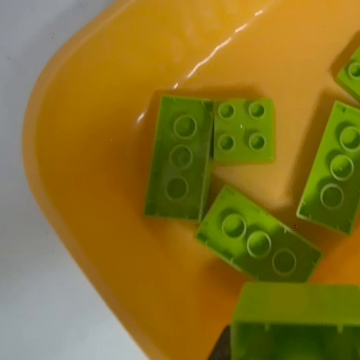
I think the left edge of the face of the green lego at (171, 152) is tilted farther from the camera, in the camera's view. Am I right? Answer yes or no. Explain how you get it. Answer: Normal (right, down, forward): x=-0.27, y=-0.07, z=-0.96
Result: yes
